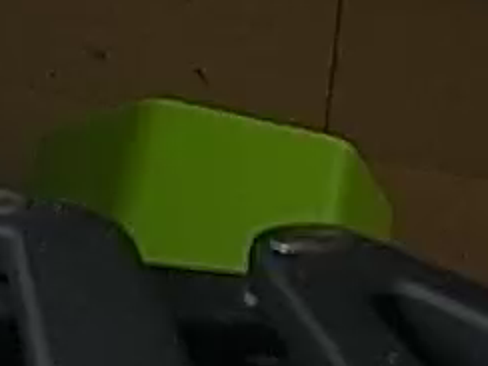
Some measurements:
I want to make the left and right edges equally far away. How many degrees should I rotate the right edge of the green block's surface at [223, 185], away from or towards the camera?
turn it towards the camera by 8°
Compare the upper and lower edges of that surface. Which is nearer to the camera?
the lower edge
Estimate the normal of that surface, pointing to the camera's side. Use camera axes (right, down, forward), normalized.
(0.15, -0.31, -0.94)
